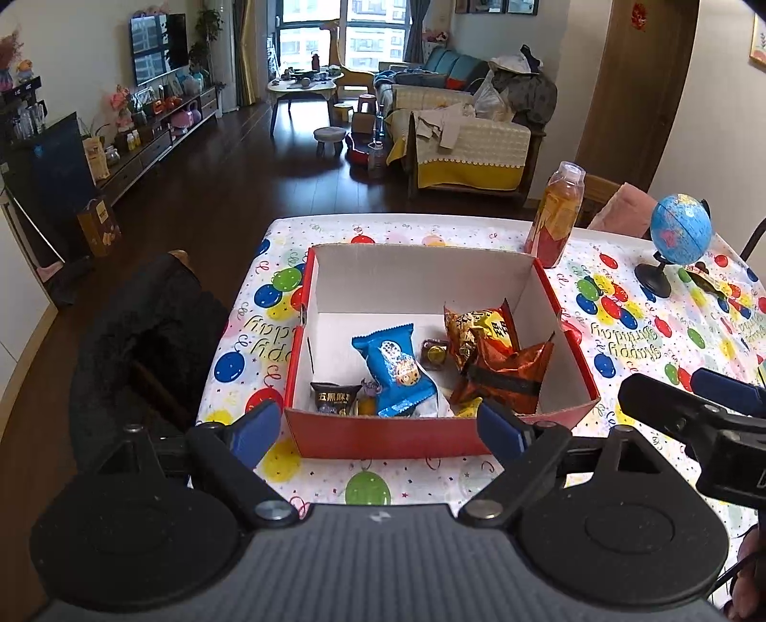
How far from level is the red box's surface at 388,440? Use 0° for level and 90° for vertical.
87 deg

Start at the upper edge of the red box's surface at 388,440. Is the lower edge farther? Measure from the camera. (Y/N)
Y

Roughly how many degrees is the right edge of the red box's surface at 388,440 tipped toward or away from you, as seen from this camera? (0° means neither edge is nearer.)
4 deg away from me

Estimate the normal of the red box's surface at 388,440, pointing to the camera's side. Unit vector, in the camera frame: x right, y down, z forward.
(0.02, 0.75, -0.66)

